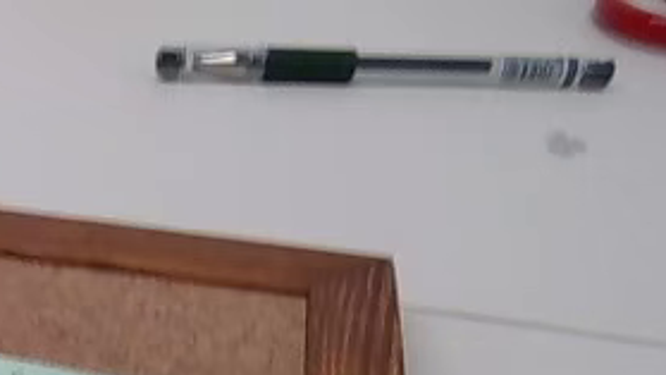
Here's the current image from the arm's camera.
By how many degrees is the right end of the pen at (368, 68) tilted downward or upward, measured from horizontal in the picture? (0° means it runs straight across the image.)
2 degrees down
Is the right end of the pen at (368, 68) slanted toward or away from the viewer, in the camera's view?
away
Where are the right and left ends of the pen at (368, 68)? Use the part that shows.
(613, 74) and (157, 61)
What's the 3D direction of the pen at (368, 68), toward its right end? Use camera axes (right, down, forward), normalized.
[0.94, 0.09, 0.32]
